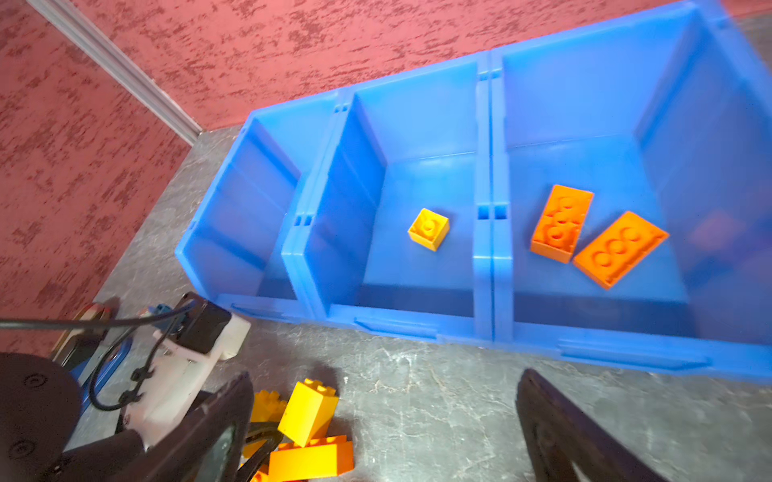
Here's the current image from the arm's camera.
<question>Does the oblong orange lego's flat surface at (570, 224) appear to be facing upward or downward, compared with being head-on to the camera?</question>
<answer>upward</answer>
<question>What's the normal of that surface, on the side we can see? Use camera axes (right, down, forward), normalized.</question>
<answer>(-0.32, -0.43, -0.85)</answer>
